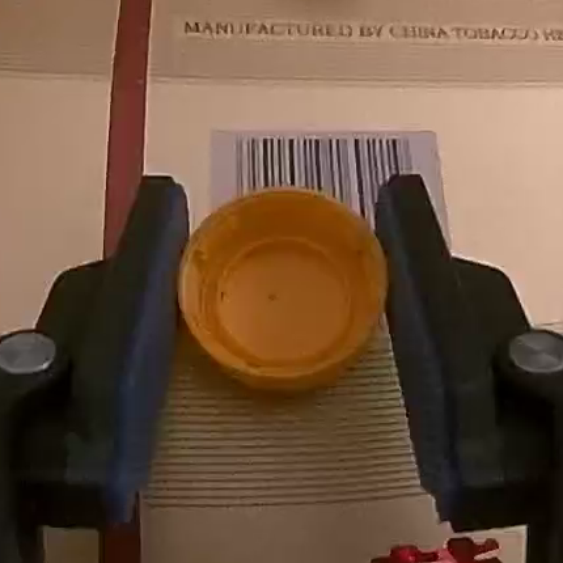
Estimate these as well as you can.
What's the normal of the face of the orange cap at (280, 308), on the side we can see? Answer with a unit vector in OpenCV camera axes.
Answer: (0.08, -0.21, -0.98)
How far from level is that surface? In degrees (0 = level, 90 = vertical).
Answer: 8 deg
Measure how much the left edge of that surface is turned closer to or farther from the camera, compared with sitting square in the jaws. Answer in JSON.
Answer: {"direction": "closer", "degrees": 4}
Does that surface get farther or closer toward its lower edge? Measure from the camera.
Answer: Closer
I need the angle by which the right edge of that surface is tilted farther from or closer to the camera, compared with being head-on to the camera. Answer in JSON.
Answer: {"direction": "farther", "degrees": 5}
